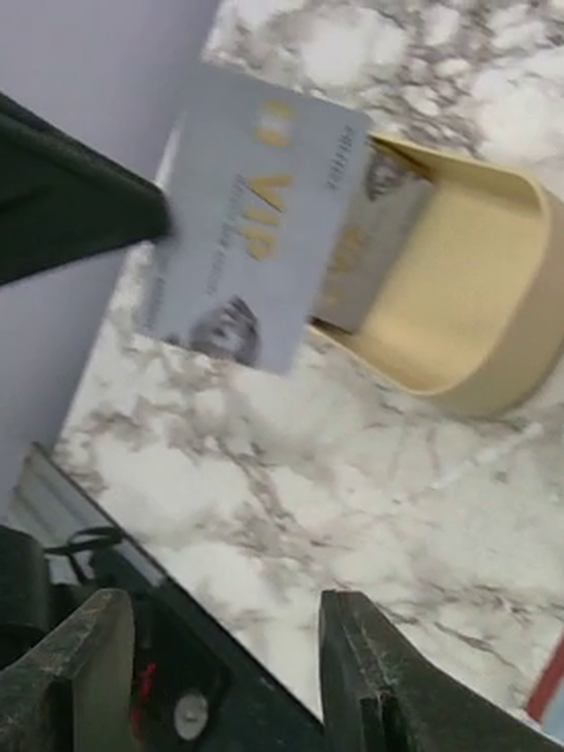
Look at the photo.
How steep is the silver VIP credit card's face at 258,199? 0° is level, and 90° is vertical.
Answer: 65 degrees
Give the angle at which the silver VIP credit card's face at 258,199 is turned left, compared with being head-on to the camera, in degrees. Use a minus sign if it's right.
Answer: -1
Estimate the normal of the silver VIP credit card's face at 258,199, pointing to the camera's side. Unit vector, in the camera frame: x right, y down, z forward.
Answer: (0.04, 0.31, -0.95)
